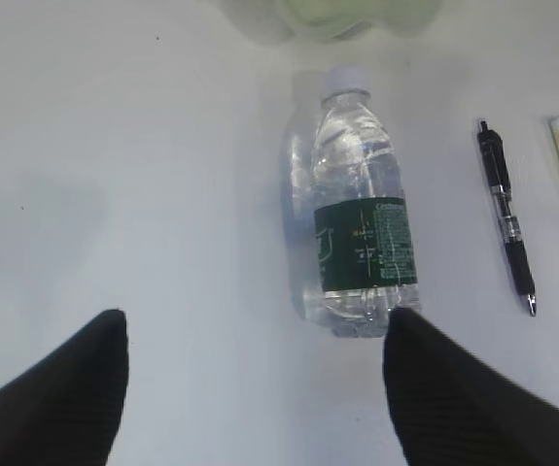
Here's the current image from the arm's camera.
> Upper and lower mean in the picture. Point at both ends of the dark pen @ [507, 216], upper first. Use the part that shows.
[484, 121] and [530, 316]
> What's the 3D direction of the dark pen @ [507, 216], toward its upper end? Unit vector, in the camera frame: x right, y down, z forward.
[-0.15, -0.98, 0.12]
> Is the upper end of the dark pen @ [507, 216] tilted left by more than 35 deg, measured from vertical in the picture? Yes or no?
No
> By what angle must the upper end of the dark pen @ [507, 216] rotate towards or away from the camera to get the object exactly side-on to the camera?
Turn it towards the camera by 5 deg
